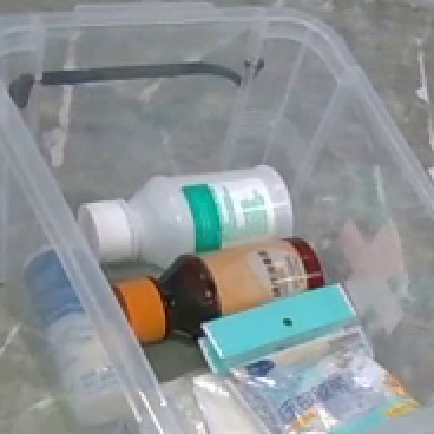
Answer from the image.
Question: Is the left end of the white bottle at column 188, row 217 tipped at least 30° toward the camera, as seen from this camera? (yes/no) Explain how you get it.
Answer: Ends: left column 84, row 241; right column 289, row 194
Axis, right to left (right, down, forward): x=-0.93, y=0.24, z=-0.27
Result: No

